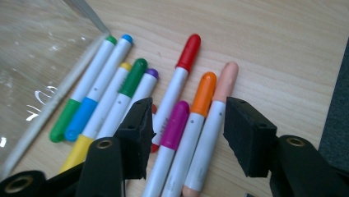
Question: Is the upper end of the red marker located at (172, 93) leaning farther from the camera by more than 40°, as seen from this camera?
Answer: No.

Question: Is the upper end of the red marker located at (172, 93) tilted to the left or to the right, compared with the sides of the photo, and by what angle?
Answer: Right by 22°.

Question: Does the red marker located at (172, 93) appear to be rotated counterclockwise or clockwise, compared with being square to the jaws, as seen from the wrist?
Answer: CW.

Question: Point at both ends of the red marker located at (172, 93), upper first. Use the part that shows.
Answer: (197, 34) and (149, 151)

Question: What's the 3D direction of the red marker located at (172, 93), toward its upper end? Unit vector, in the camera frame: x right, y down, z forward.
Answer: x=0.36, y=-0.90, z=0.26

